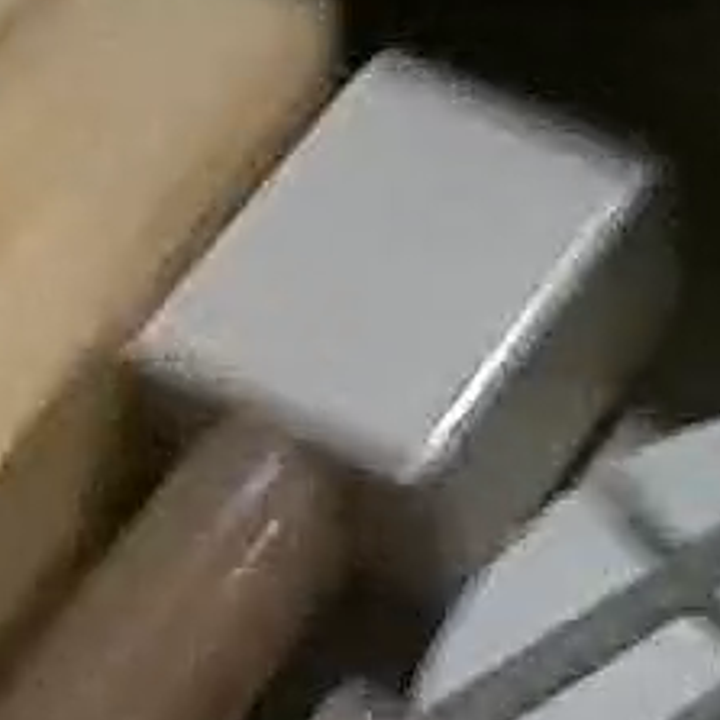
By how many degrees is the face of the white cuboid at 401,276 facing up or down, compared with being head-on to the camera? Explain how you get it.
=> Normal (right, down, forward): x=-0.17, y=-0.61, z=-0.78
Result: 40 deg up
